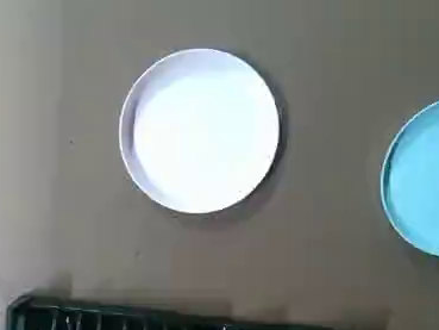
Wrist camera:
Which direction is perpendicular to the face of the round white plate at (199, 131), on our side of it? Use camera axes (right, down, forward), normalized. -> x=0.17, y=-0.09, z=-0.98
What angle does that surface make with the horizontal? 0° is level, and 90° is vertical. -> 1 deg
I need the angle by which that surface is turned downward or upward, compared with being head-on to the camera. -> 9 deg upward
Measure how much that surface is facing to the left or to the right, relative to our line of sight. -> 7 deg to the right
